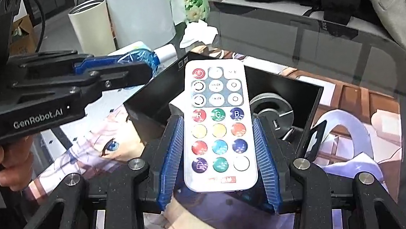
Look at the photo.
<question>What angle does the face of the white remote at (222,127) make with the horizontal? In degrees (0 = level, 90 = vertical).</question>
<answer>21 degrees.</answer>
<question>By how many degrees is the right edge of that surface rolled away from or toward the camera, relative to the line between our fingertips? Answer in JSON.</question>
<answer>{"direction": "toward", "degrees": 1}</answer>
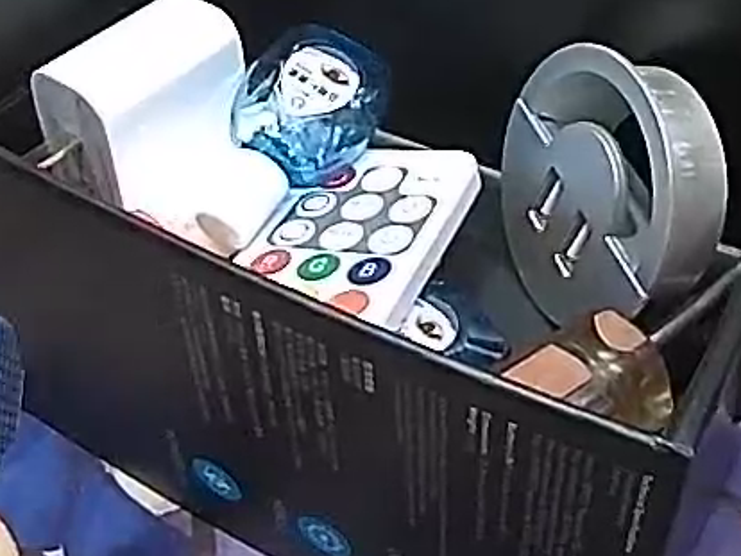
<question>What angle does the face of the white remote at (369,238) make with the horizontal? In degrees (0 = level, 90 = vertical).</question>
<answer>14 degrees.</answer>
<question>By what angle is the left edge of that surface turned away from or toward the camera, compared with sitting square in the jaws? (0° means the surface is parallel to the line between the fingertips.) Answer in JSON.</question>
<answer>{"direction": "away", "degrees": 12}</answer>
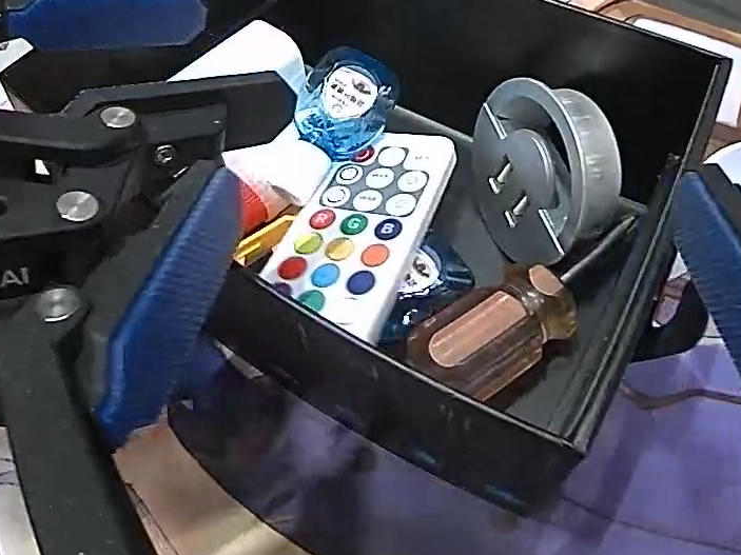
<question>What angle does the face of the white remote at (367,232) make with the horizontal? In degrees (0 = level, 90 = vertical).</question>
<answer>12 degrees.</answer>
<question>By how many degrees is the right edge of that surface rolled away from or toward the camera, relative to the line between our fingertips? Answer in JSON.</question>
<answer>{"direction": "toward", "degrees": 10}</answer>
